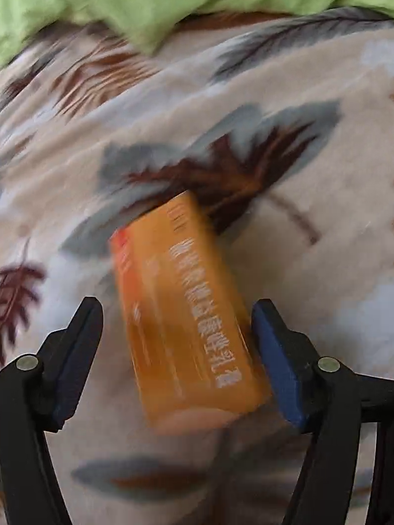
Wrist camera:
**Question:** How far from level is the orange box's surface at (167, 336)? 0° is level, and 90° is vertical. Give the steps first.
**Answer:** Normal (right, down, forward): x=-0.33, y=-0.34, z=-0.88
Up: x=-0.32, y=-0.31, z=-0.90
Result: 2 degrees

